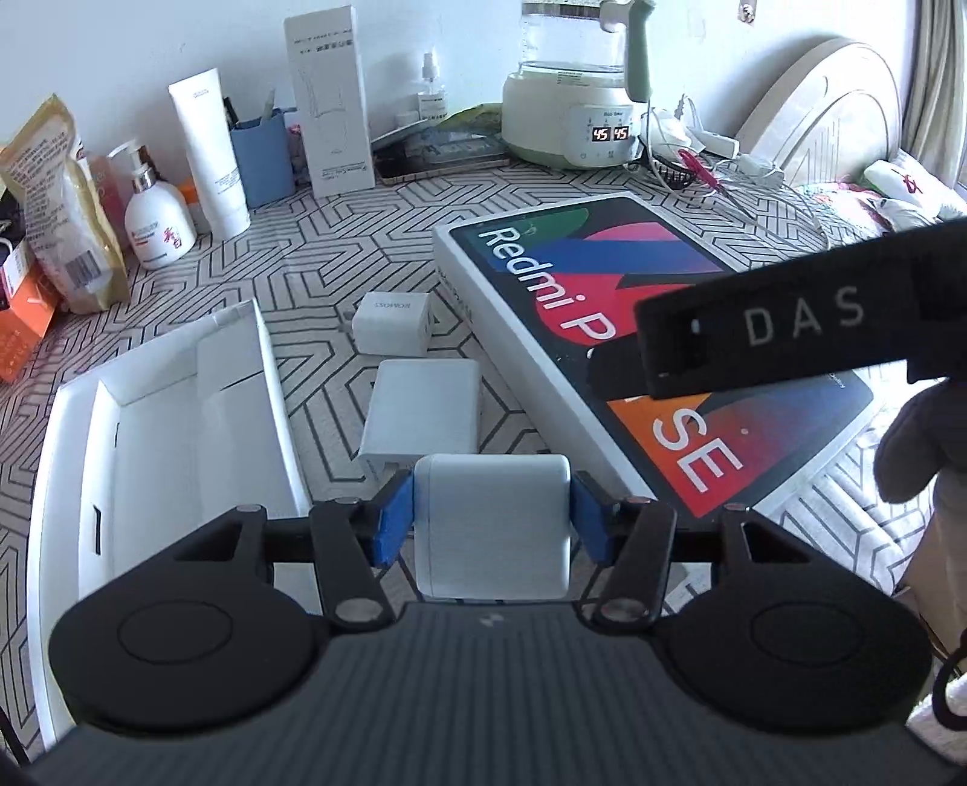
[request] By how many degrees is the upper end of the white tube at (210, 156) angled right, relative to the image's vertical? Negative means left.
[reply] -13
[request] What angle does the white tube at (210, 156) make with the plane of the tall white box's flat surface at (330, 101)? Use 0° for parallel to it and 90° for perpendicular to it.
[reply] 5 degrees
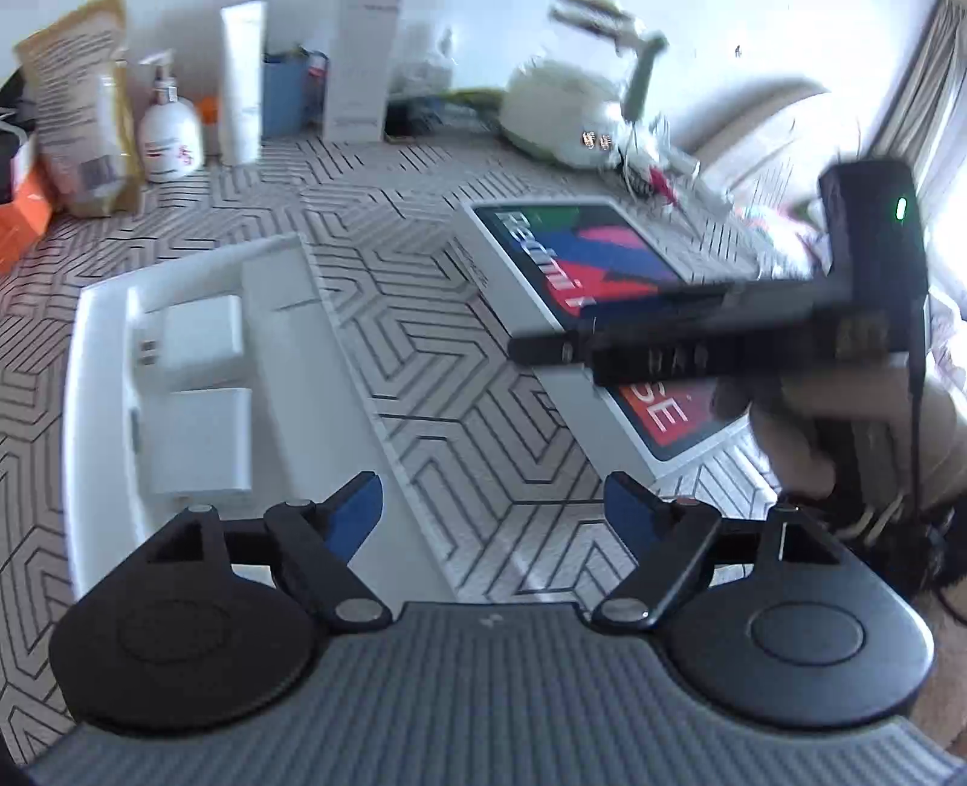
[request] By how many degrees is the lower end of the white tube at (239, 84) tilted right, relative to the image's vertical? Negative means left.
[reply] -1
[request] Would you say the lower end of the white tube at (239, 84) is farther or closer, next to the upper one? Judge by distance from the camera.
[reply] farther
